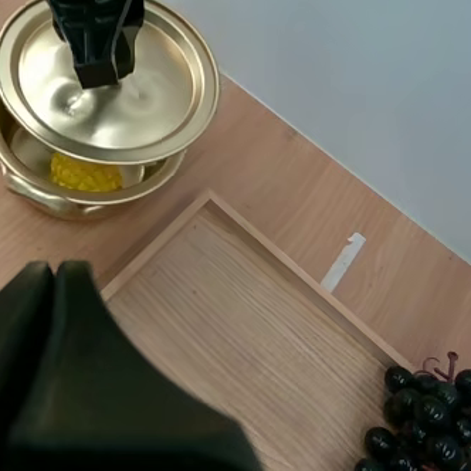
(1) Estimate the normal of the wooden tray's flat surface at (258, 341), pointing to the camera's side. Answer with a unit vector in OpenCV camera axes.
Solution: [0.36, -0.43, -0.83]
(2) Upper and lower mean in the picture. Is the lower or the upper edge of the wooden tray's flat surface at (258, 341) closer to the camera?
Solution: the lower edge
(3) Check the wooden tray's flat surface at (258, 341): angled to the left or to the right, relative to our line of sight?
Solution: right
